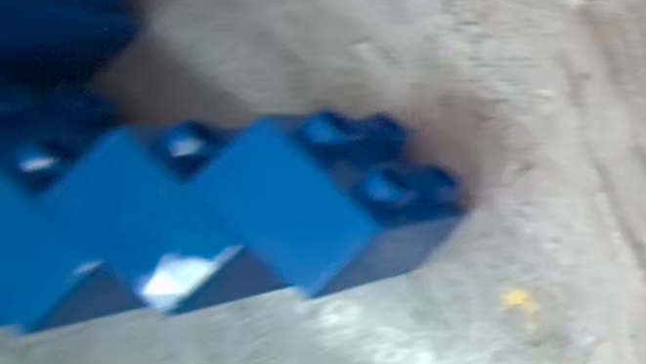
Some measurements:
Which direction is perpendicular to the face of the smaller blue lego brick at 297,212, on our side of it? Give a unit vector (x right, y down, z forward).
(-0.57, 0.01, -0.82)
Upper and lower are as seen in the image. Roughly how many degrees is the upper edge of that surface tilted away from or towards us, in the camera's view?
towards by 3 deg
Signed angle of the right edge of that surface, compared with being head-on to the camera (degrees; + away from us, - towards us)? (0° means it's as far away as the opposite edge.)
-36
